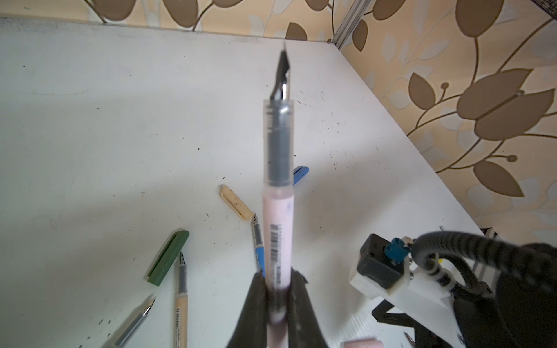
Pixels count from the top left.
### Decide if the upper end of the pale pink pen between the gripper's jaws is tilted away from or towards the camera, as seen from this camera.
towards the camera

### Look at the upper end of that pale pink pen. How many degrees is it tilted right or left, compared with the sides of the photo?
0 degrees

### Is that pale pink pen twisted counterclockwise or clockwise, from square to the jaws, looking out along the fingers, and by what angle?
0 degrees

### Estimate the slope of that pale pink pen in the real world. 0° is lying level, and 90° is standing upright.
42 degrees

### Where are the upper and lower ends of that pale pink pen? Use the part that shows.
278,49 and 278,347

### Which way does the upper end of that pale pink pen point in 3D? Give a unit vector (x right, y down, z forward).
(0.00, -0.96, -0.27)

